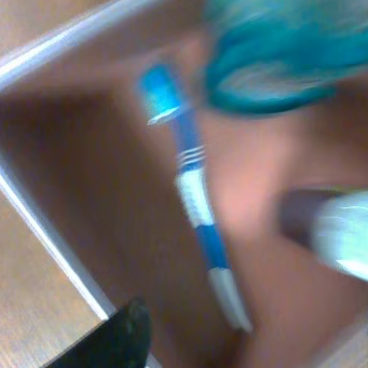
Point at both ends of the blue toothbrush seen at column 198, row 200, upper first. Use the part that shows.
column 160, row 64 and column 237, row 336

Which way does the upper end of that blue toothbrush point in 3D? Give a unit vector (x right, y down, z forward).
[-0.27, -0.96, -0.02]

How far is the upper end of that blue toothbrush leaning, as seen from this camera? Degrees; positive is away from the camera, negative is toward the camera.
-5

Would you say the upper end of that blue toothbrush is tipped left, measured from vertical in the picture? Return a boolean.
True

